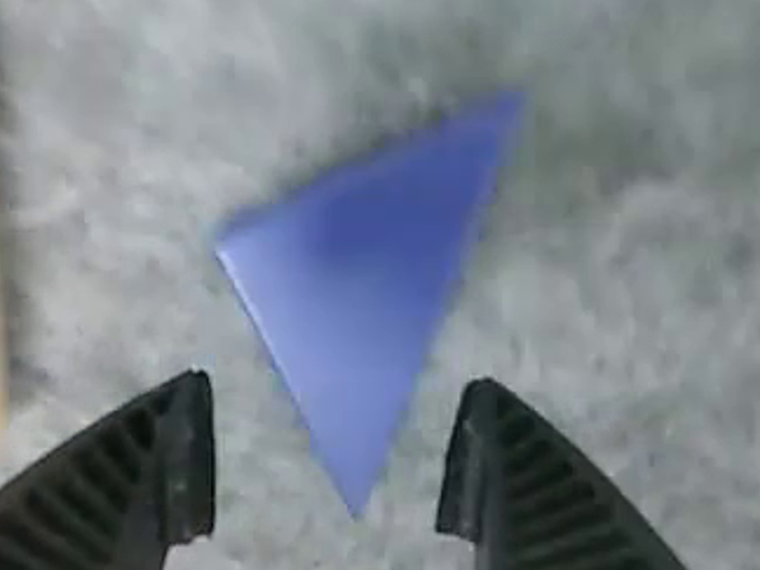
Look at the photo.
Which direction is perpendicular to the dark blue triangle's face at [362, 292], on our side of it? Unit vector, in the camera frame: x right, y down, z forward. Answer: [0.10, 0.28, -0.95]
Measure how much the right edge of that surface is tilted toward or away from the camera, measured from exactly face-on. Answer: Away from the camera by 5 degrees.
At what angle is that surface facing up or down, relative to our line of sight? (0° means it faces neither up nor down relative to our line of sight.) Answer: Down by 17 degrees.
